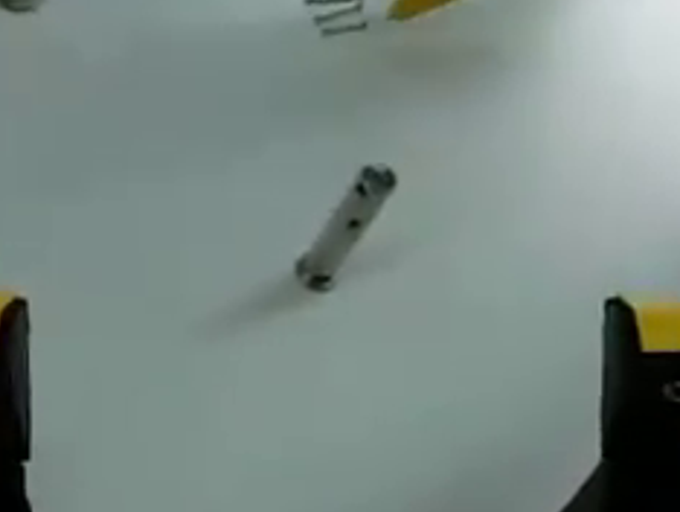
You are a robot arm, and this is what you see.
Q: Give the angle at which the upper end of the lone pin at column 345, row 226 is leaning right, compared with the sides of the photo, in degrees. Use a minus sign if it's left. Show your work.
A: Ends: upper column 385, row 166; lower column 304, row 286
Result: 34
